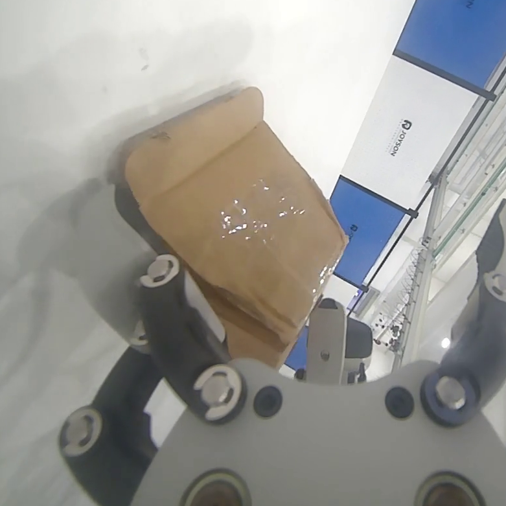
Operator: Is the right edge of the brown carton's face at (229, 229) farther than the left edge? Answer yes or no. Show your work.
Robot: Normal (right, down, forward): (0.57, -0.08, -0.81)
Result: yes
